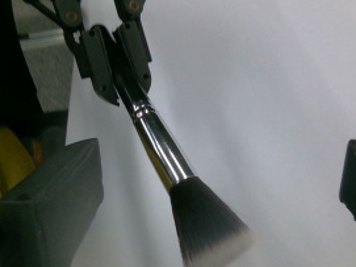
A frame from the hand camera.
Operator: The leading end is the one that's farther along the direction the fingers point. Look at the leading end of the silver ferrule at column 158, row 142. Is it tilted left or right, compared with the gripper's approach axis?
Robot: left
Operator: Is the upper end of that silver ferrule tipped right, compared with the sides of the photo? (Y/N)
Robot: N
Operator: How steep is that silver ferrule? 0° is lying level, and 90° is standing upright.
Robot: 4°
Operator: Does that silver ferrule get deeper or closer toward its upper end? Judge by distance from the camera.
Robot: deeper
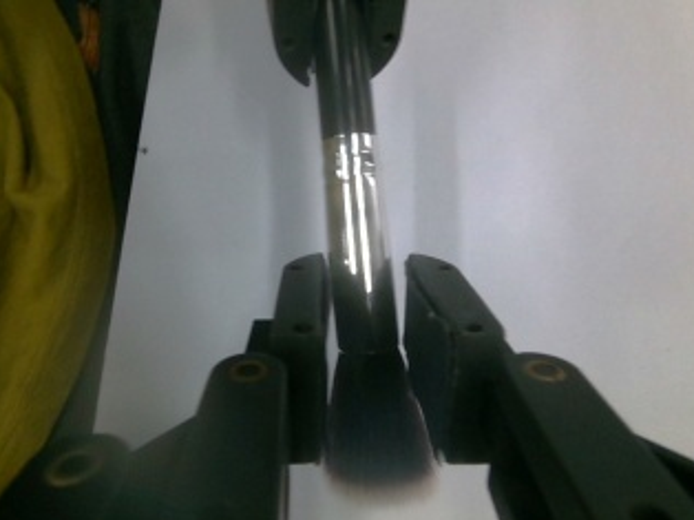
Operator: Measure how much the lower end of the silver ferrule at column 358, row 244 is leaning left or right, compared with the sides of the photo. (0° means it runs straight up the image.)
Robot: right by 7°
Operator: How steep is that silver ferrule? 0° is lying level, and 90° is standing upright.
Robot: 5°
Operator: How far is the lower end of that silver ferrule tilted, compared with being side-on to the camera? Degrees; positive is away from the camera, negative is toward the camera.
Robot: -4
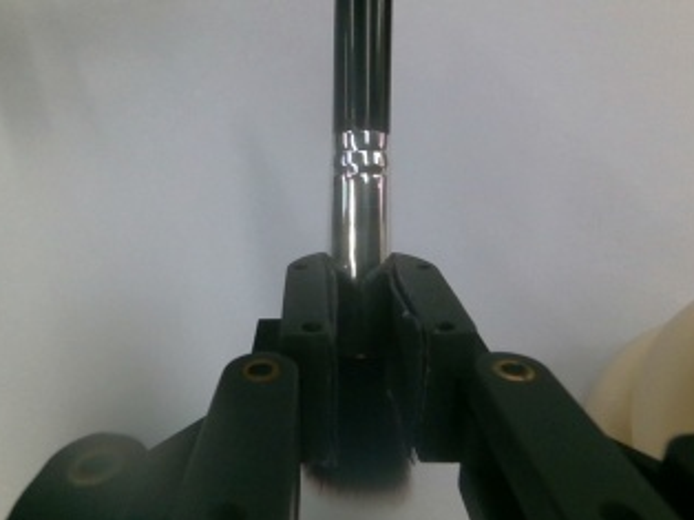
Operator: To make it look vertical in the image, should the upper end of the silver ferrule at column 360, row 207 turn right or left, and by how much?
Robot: 0°
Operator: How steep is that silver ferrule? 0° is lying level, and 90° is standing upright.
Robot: 36°
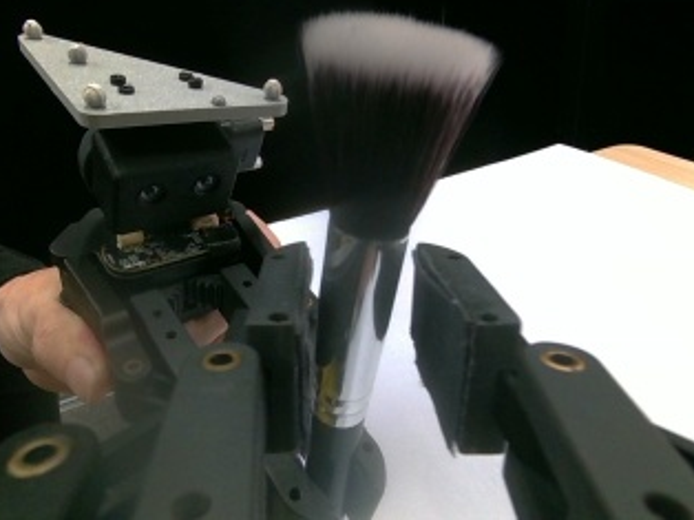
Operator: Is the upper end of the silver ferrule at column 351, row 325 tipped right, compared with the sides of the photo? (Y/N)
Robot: Y
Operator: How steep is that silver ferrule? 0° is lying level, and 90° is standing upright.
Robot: 73°
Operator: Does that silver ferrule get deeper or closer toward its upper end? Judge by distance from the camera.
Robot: closer
